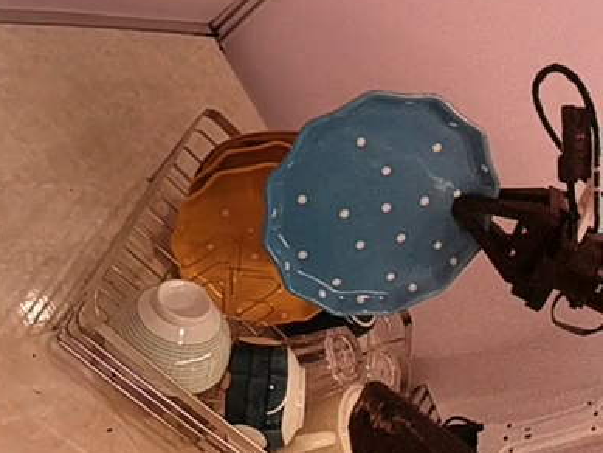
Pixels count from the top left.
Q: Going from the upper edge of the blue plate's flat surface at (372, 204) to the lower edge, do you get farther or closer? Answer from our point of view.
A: farther
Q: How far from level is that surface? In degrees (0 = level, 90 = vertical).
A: 73°
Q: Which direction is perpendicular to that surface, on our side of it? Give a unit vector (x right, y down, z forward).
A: [-0.01, 0.38, -0.93]
